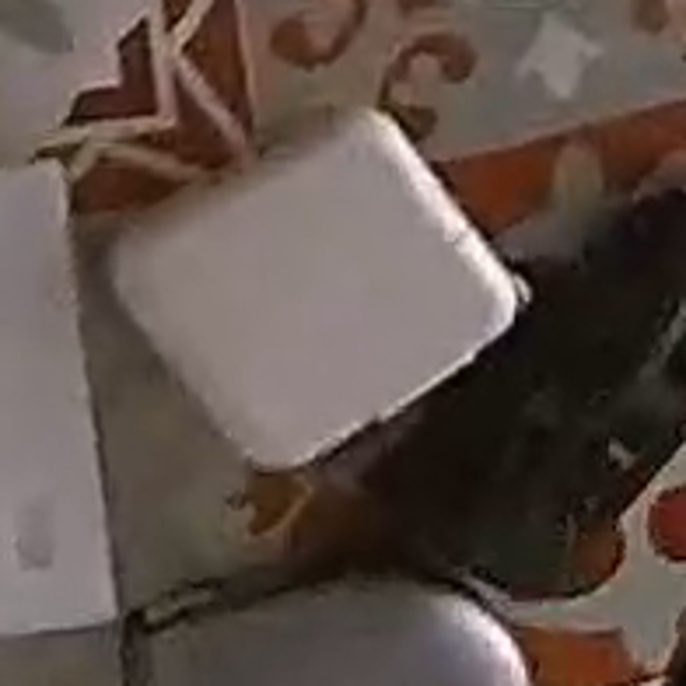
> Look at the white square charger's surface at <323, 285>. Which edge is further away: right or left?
Right
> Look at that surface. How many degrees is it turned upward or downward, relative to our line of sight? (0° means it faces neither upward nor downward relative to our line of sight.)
6° down
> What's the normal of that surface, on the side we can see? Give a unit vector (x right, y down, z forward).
x=0.17, y=0.13, z=-0.98
